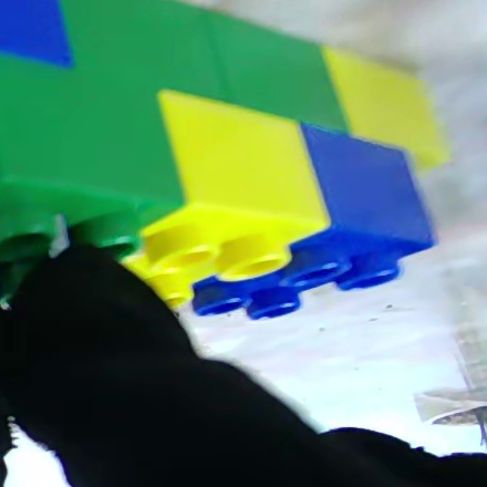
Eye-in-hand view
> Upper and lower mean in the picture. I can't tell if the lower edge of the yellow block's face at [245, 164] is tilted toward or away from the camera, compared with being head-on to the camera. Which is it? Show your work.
Normal (right, down, forward): [0.79, -0.38, -0.49]
Result: Toward the camera.
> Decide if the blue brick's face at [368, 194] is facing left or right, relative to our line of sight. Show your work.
Normal (right, down, forward): [0.80, -0.37, -0.48]
Result: Right.
